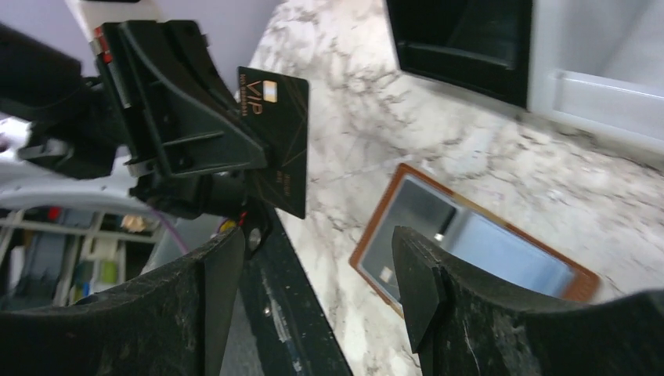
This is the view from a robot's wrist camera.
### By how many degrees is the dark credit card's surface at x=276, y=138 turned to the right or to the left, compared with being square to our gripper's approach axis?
To the left by 36 degrees.

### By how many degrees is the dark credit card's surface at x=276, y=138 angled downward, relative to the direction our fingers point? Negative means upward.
-23

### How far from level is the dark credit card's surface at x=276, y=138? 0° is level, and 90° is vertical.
38 degrees.

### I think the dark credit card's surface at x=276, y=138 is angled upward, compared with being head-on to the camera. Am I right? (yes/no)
No.

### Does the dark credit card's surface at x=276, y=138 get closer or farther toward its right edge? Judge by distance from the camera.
Closer.

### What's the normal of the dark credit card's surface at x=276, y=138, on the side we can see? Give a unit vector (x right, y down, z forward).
[-0.55, 0.38, -0.74]

